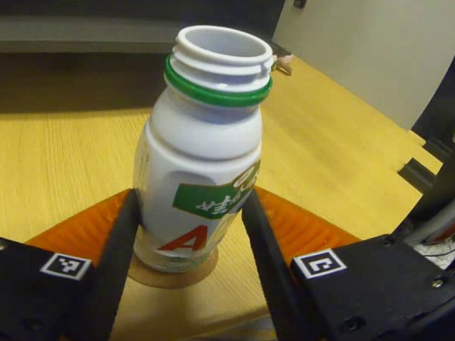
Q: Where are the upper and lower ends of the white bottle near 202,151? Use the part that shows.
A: 227,28 and 171,272
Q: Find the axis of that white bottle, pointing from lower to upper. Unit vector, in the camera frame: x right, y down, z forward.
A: (0.20, -0.76, -0.62)
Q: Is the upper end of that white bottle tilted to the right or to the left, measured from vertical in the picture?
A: To the right.
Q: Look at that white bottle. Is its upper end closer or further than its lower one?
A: Closer.
